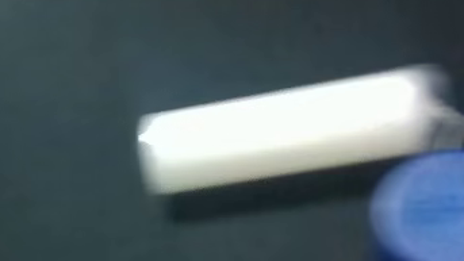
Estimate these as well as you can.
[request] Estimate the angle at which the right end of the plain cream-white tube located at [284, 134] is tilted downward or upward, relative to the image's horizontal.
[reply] upward by 11 degrees
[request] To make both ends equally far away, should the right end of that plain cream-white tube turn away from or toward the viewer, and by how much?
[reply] turn it toward the viewer by 7 degrees
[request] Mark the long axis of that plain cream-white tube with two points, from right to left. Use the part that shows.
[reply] [446, 103] and [140, 162]
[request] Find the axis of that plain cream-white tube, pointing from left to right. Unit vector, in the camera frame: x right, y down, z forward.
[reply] [0.98, -0.18, 0.06]
